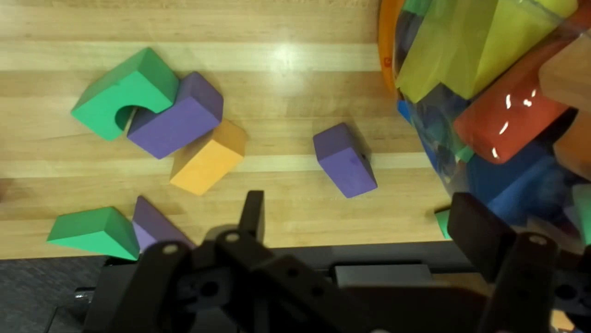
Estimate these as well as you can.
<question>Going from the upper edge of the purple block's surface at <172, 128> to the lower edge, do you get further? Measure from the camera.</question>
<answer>Yes</answer>
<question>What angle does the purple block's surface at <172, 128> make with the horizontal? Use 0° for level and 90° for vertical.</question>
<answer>2°</answer>
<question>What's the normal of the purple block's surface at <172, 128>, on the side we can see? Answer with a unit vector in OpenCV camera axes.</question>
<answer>x=0.08, y=0.71, z=-0.70</answer>
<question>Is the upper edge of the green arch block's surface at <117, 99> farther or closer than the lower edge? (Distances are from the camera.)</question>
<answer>Closer</answer>
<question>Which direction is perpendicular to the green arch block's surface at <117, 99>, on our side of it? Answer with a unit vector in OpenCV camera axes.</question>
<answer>x=0.09, y=0.74, z=-0.67</answer>
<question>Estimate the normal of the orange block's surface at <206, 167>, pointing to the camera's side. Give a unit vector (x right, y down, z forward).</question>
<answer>x=0.11, y=0.74, z=-0.67</answer>
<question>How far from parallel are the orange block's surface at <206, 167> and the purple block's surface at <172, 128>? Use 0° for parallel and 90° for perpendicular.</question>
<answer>3°</answer>
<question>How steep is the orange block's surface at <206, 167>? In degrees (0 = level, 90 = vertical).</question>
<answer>1°</answer>
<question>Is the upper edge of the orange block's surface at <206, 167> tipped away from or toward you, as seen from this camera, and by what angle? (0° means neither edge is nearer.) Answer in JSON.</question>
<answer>{"direction": "toward", "degrees": 48}</answer>
